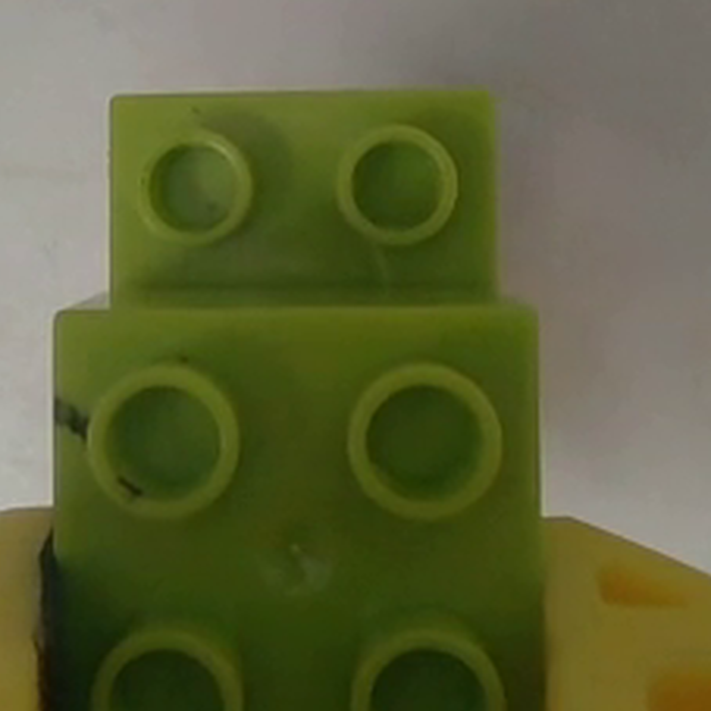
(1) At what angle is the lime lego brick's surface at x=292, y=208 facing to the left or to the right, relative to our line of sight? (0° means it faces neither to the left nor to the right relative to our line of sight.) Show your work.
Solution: Normal (right, down, forward): x=-0.02, y=0.12, z=-0.99
Result: Left by 4°.
